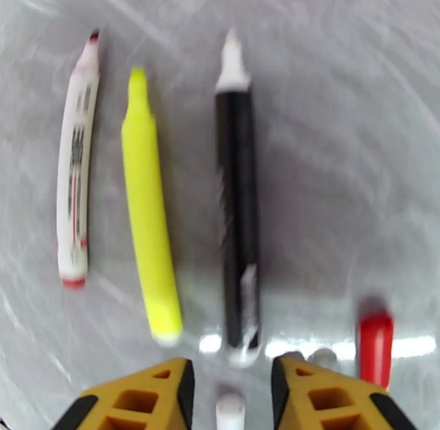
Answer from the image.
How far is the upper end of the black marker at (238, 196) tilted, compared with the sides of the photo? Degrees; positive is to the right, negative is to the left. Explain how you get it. Ends: upper (230, 30); lower (245, 365)
Result: -2
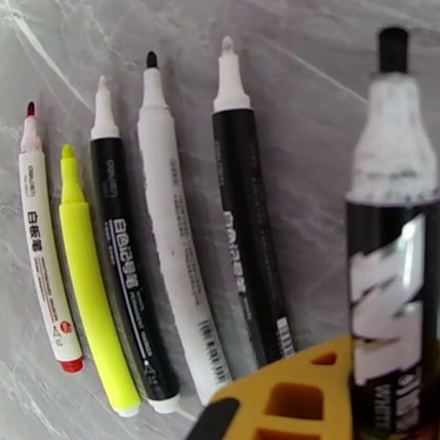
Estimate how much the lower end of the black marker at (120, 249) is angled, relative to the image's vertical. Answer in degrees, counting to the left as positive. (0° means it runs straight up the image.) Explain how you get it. Ends: lower (171, 412); upper (103, 77)
Result: -11
